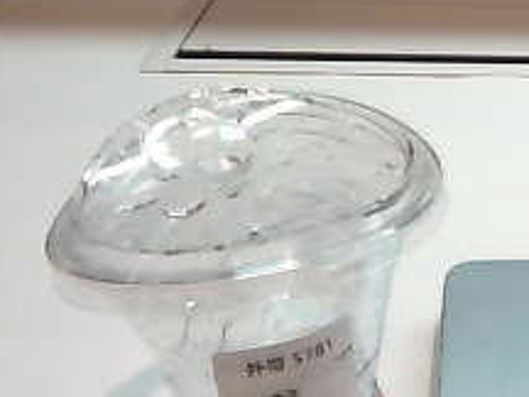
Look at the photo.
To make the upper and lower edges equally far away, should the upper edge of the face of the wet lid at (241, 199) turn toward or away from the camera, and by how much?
turn it 56° toward the camera

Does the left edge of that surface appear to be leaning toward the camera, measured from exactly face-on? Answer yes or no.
no

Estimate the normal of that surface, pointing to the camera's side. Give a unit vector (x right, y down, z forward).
(-0.09, -0.82, -0.56)

